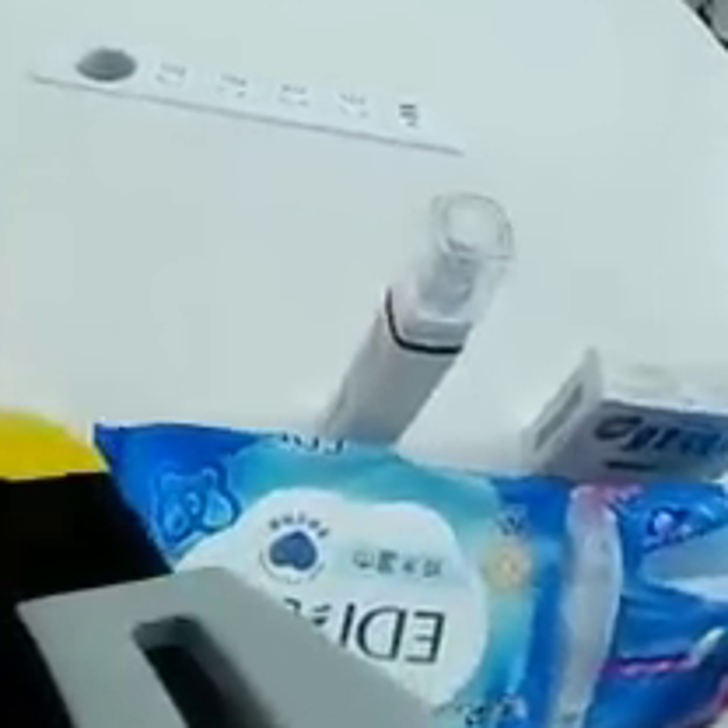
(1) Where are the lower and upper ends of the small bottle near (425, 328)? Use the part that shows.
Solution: (347, 449) and (490, 200)
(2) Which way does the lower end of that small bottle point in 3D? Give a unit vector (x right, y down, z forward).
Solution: [-0.39, 0.67, 0.64]
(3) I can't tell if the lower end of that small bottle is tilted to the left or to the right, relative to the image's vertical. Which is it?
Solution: to the left
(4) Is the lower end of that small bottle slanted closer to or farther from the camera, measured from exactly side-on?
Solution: farther from the camera
